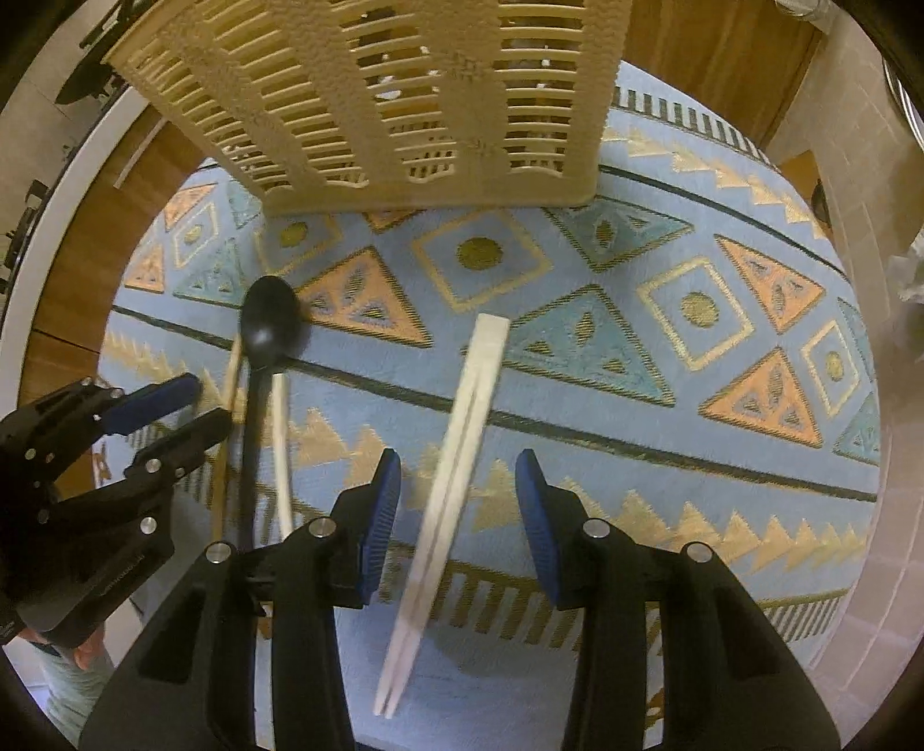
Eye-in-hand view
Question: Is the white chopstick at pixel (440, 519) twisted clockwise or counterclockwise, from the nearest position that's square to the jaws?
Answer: Clockwise.

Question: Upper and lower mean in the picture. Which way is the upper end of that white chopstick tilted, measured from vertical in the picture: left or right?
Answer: Right.

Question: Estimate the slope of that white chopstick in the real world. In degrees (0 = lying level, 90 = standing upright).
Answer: 0°.

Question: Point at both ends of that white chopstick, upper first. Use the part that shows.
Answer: (494, 315) and (383, 716)

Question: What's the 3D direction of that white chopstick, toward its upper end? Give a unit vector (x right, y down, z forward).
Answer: x=0.26, y=-0.96, z=0.12

